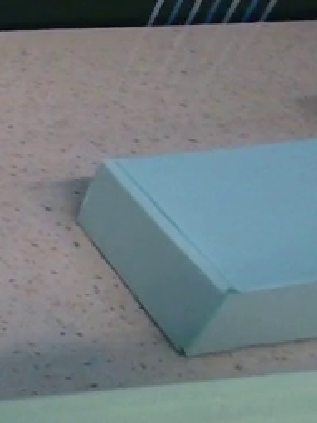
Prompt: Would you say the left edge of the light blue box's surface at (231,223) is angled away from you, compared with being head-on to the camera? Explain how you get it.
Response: Normal (right, down, forward): [0.39, -0.76, -0.52]
Result: No.

